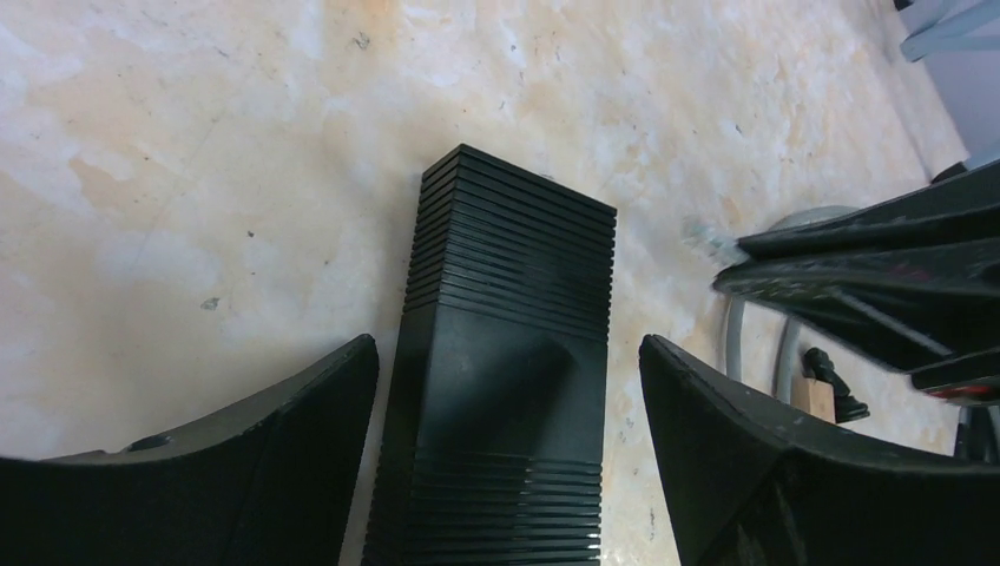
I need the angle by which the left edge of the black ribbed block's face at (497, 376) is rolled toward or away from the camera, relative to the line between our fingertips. Toward by 32 deg.
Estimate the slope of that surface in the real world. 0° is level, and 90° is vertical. 0 deg.
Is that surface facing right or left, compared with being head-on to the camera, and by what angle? Right by 31 deg.
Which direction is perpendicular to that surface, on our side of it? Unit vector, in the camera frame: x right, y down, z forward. (0.52, -0.19, -0.83)
